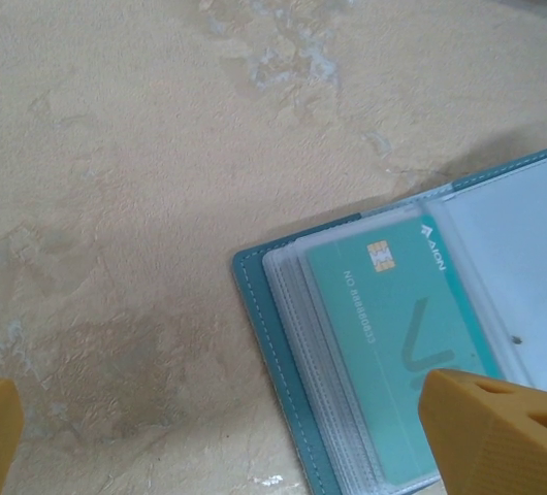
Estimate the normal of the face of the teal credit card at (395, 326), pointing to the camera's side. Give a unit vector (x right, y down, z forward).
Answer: (0.22, -0.17, -0.96)
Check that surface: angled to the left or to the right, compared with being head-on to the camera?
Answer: Right.
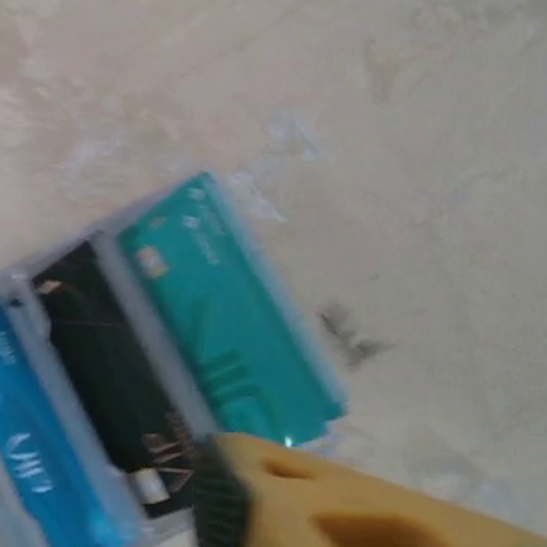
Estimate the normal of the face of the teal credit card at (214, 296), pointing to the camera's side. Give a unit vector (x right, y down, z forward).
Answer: (-0.11, 0.05, -0.99)
